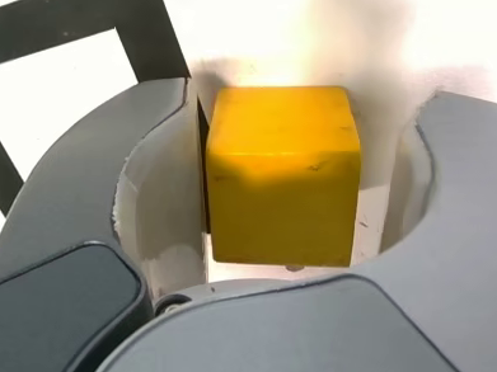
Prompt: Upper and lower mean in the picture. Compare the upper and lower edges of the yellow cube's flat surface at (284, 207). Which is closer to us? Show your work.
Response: Normal (right, down, forward): x=-0.03, y=0.51, z=-0.86
Result: upper

